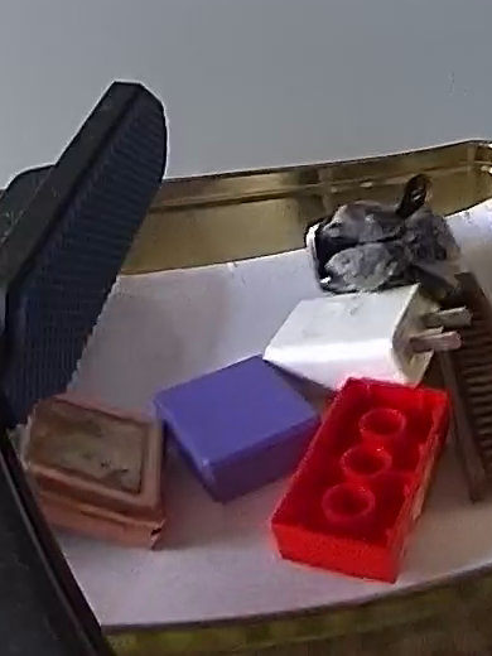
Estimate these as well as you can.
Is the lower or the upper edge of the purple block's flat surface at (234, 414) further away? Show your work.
Normal (right, down, forward): x=-0.14, y=-0.75, z=-0.65
Result: upper
